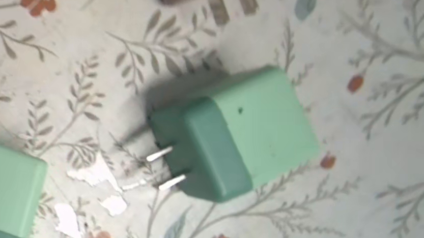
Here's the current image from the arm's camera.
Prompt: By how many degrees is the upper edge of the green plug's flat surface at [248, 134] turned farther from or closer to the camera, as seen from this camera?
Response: Farther from the camera by 1°

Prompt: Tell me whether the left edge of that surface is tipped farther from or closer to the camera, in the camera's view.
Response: Closer to the camera

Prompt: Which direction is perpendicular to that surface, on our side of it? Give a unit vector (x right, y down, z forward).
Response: (0.62, -0.05, -0.78)

